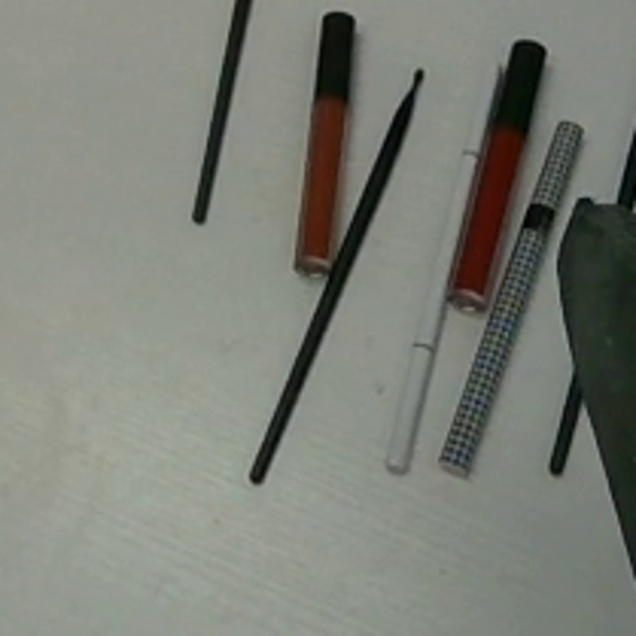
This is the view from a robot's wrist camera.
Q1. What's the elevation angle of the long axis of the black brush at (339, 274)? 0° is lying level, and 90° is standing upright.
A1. 0 deg

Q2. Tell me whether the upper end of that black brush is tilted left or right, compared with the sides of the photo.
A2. right

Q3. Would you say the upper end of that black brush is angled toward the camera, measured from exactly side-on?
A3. no

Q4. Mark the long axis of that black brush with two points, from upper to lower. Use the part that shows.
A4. (421, 71) and (253, 483)

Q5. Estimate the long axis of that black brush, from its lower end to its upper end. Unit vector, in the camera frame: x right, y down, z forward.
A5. (0.37, -0.88, 0.30)

